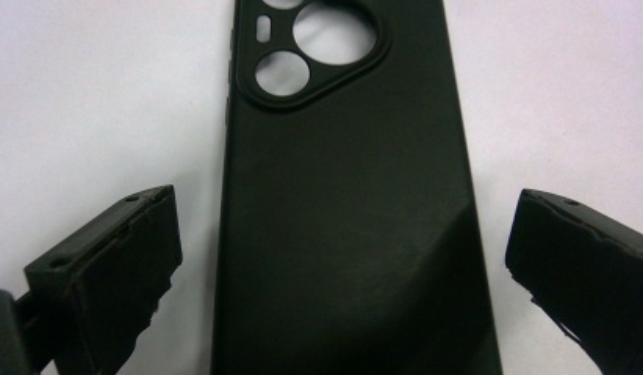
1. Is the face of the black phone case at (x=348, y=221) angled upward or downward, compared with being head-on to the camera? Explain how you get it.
Normal (right, down, forward): [0.07, -0.29, -0.95]
Result: up
